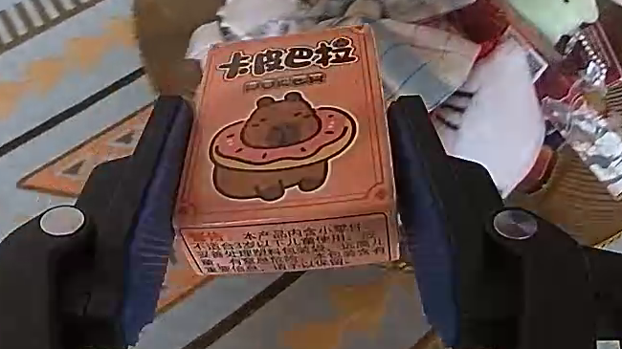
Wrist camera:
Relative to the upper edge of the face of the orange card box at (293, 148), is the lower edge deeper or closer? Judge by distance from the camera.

Closer.

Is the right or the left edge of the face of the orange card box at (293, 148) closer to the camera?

Right.

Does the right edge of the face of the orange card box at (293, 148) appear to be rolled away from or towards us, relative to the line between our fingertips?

Towards.

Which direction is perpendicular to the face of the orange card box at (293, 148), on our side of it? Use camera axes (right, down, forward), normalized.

(-0.16, -0.62, -0.76)

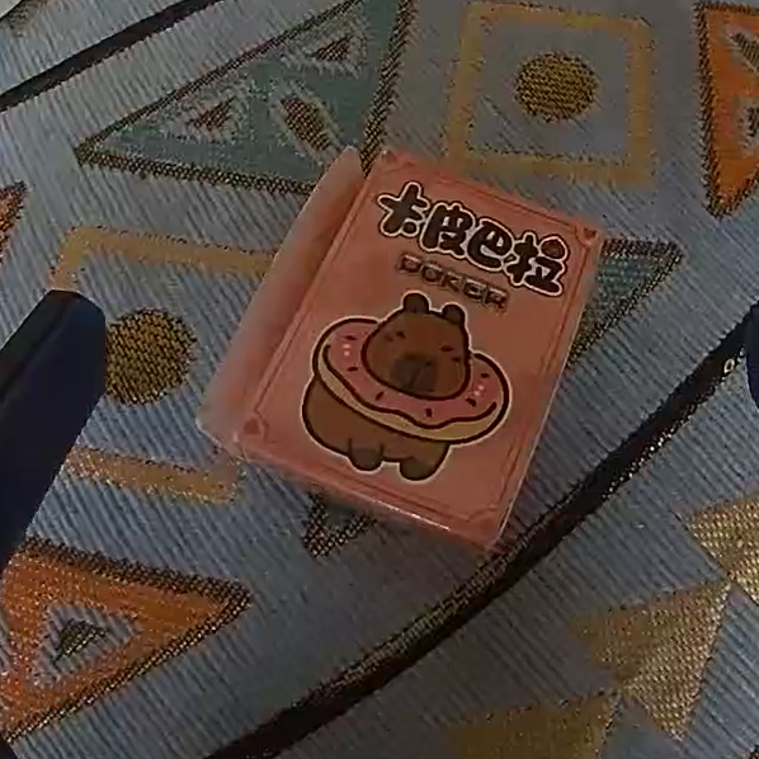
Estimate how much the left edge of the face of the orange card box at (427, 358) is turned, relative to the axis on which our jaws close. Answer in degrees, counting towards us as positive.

5

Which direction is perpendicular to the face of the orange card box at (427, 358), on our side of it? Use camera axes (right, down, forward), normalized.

(0.05, -0.26, -0.96)

